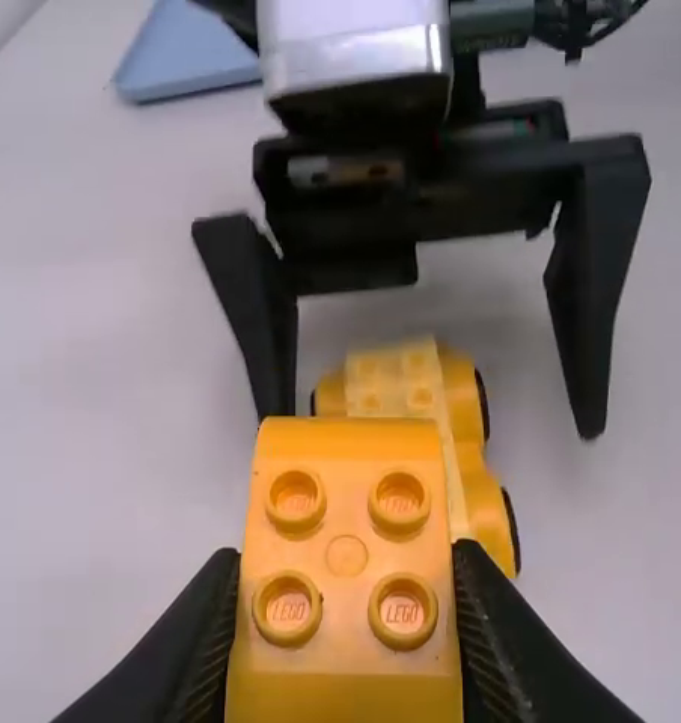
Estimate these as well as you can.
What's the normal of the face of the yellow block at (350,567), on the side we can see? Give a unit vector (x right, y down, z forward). (-0.05, -0.57, -0.82)
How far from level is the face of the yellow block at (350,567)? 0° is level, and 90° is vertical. 9°
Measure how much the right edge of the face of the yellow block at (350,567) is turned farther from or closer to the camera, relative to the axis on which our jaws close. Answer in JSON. {"direction": "closer", "degrees": 2}
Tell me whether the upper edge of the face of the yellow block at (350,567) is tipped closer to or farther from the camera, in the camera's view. farther
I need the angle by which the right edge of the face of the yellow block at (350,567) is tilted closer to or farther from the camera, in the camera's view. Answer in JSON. {"direction": "closer", "degrees": 2}
